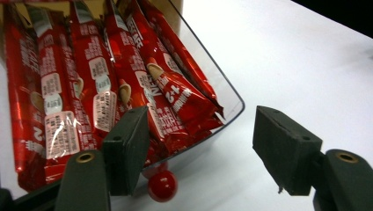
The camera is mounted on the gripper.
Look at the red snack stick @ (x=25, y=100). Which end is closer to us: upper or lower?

the lower end

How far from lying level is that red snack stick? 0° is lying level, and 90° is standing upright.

11°

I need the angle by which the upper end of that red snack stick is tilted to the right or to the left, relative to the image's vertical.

to the left by 5°

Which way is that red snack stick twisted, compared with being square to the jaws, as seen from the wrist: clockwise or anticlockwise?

anticlockwise

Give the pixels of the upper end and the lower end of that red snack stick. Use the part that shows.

(x=16, y=5) and (x=33, y=190)

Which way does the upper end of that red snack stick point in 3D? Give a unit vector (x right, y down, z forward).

x=-0.43, y=-0.80, z=0.42

